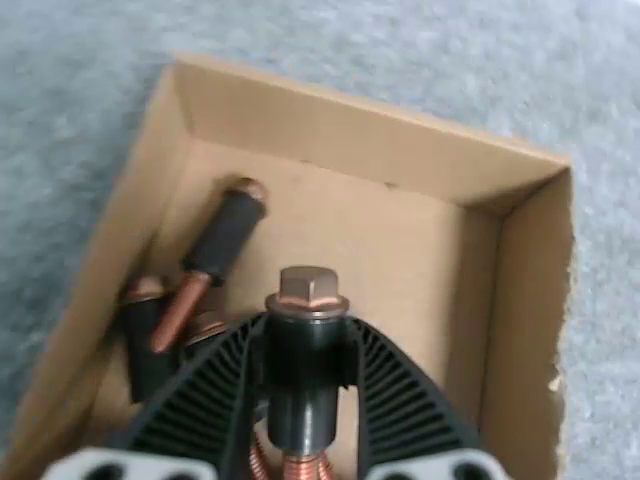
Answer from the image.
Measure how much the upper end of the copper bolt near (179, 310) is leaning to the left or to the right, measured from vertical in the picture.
30 deg right
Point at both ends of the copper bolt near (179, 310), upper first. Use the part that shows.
(201, 271) and (155, 352)
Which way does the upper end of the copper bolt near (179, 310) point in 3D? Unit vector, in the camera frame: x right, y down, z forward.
[0.40, -0.85, 0.33]
